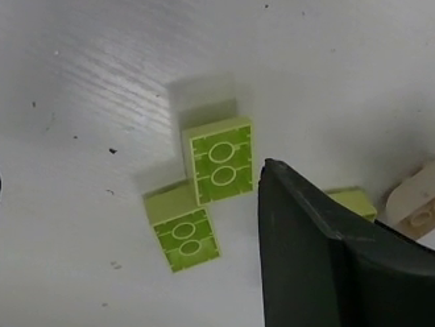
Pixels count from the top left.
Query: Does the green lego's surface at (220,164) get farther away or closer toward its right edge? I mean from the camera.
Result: farther away
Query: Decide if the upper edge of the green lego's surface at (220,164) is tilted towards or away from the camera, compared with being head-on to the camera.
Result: towards
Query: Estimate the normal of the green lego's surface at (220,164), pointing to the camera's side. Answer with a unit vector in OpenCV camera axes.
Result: [0.33, 0.62, -0.71]
